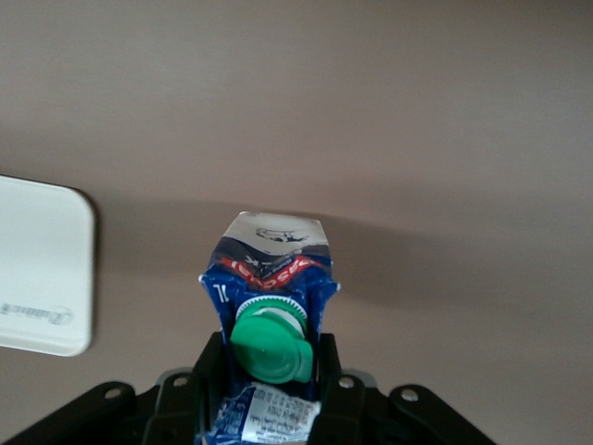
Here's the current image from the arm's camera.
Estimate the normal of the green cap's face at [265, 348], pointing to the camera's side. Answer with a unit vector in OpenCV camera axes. x=-0.23, y=0.22, z=-0.95
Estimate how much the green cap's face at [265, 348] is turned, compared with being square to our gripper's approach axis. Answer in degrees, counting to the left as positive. 14
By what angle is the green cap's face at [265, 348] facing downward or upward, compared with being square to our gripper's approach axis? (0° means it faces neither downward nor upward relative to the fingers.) 6 degrees down
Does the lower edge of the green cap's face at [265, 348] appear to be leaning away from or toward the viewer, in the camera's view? away
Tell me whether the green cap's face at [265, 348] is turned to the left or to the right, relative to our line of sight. left
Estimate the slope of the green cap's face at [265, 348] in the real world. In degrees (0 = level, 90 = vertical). 11 degrees
